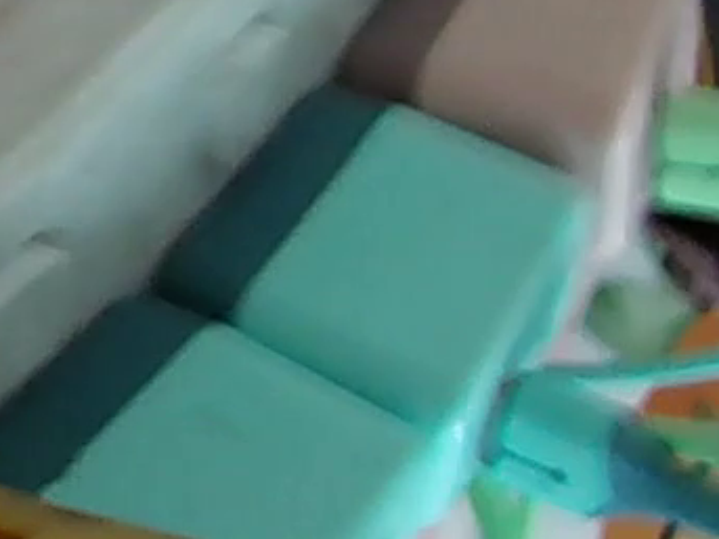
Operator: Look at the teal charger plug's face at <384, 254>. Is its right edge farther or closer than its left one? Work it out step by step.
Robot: Normal (right, down, forward): [0.11, -0.68, -0.72]
Result: farther
